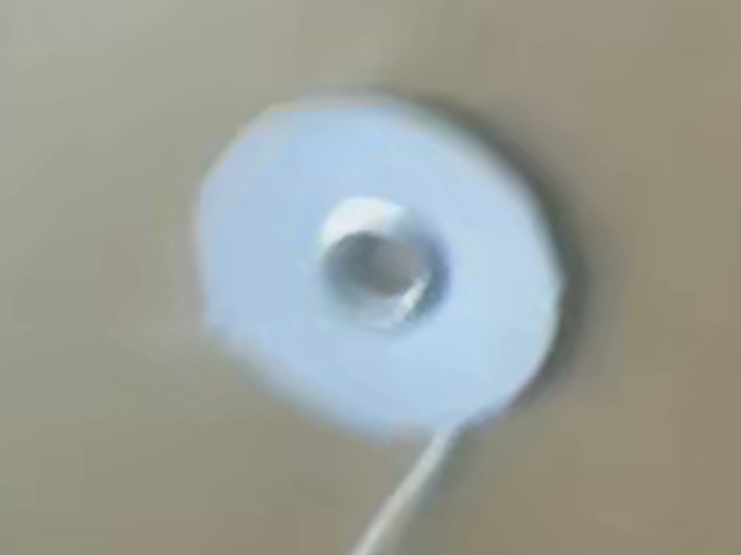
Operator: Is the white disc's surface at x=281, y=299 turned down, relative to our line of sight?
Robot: yep
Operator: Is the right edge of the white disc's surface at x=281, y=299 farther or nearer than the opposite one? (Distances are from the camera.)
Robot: nearer
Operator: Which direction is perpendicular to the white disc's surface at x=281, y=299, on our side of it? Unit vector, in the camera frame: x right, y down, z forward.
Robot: (-0.53, 0.43, -0.73)
